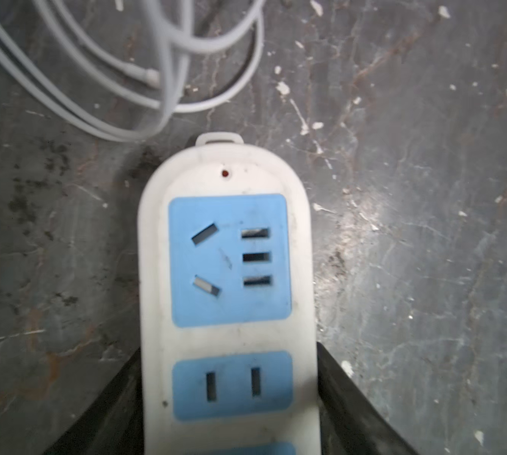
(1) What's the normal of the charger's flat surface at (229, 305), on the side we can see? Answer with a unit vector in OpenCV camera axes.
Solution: (0.20, -0.03, -0.98)
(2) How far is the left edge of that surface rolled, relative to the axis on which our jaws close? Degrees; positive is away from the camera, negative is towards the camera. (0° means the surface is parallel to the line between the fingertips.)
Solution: -6
